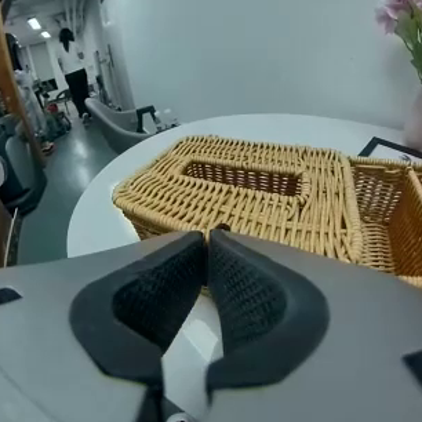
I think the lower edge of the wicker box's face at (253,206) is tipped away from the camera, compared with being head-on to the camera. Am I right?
No.
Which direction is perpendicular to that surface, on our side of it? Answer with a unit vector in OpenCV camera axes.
[-0.10, -0.68, -0.73]
